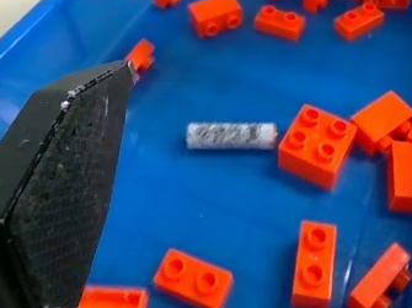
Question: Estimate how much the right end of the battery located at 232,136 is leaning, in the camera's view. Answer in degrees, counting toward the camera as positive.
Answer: 8

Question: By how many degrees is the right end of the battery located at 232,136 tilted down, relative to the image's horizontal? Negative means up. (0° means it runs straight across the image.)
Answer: 1

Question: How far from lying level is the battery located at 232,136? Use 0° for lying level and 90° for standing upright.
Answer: 4 deg

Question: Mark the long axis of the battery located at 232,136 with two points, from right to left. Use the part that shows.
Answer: 277,137 and 186,135

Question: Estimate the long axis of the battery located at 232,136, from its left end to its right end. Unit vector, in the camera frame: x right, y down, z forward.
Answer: [0.98, 0.03, -0.18]

